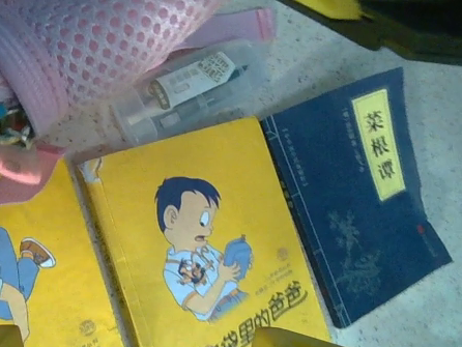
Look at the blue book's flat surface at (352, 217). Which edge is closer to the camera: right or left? The left edge.
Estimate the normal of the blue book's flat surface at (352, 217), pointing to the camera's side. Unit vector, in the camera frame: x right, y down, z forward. x=0.52, y=-0.11, z=-0.85
